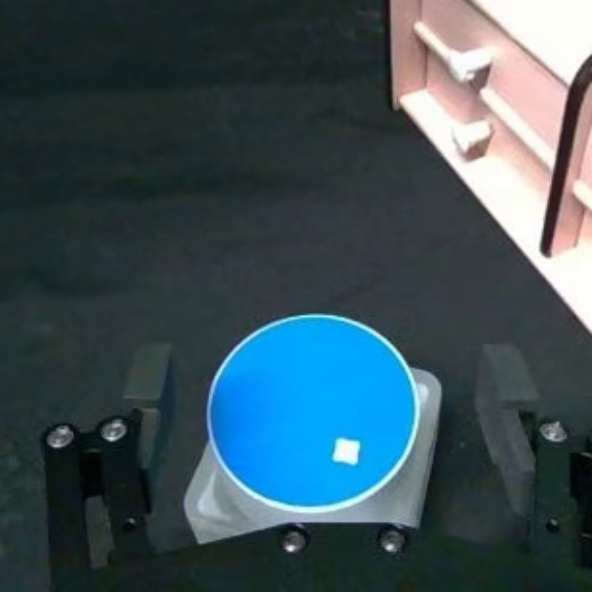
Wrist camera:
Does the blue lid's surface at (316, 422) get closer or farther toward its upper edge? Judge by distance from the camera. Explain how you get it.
Normal (right, down, forward): [-0.10, -0.60, -0.80]
Result: Farther
